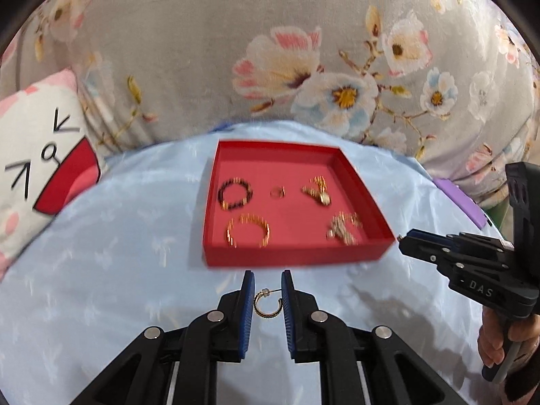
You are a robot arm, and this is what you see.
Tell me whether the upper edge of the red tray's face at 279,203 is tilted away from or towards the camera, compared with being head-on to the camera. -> Away
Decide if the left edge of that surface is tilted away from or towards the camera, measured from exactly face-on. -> Towards
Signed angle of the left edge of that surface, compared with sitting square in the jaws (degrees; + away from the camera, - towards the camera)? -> -6
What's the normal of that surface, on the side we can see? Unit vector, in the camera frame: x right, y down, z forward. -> [0.13, -0.73, -0.68]
